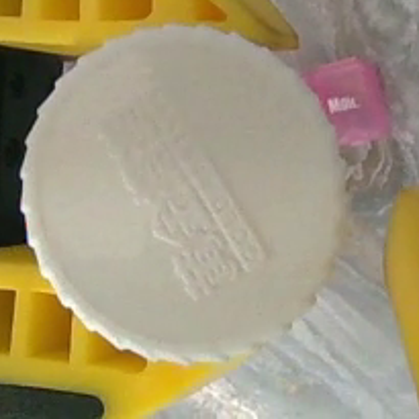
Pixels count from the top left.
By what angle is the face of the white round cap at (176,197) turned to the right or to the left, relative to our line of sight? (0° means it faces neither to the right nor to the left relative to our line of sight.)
Left by 4°
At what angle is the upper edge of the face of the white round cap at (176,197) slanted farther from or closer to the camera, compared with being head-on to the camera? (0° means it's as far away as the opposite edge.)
Closer by 4°
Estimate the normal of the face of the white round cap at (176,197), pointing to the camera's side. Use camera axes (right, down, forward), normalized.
[-0.03, 0.09, -1.00]
